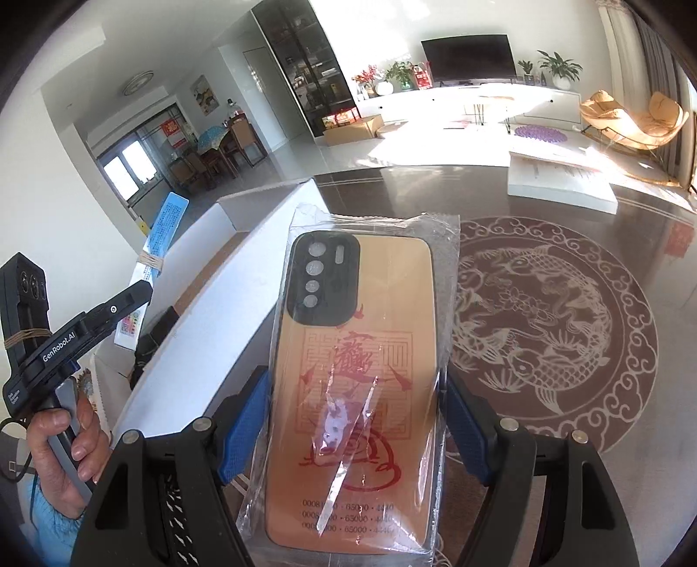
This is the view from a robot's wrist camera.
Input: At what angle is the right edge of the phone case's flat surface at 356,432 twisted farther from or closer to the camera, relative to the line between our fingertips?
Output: 0°
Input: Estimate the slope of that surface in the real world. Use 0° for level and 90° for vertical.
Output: 27°
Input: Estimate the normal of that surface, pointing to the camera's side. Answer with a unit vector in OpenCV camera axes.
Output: [-0.01, -0.44, -0.90]
